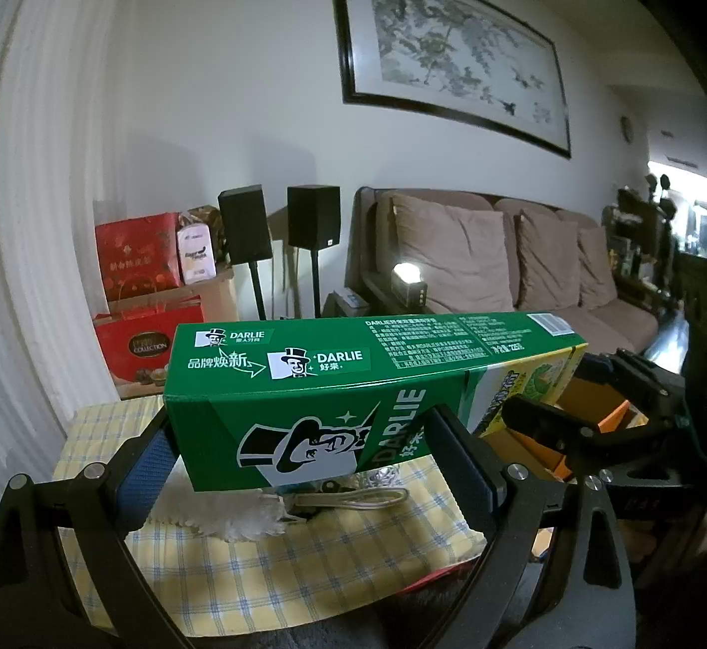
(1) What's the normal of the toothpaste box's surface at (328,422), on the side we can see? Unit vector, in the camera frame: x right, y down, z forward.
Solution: x=0.36, y=0.45, z=-0.82
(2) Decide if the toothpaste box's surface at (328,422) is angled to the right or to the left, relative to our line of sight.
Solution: right
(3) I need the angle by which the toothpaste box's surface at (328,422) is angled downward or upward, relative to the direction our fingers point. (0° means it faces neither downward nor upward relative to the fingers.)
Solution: 11 degrees down
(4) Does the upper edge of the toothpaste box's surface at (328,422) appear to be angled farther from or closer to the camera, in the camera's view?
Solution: closer
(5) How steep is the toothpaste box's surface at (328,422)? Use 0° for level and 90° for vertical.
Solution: 88 degrees
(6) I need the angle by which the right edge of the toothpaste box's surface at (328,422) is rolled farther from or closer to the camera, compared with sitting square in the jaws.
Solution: 12 degrees farther
